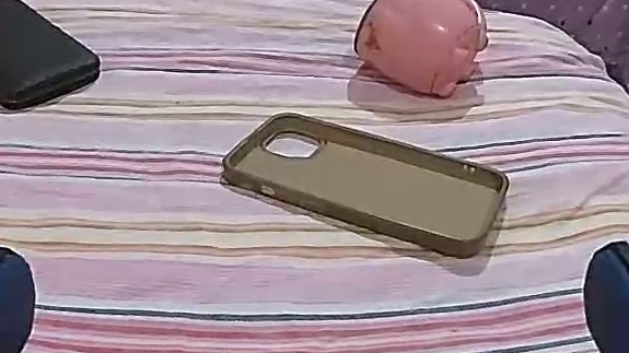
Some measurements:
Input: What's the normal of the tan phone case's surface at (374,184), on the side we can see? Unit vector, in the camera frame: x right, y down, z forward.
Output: x=0.05, y=-0.84, z=-0.54
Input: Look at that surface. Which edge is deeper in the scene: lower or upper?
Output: the upper edge
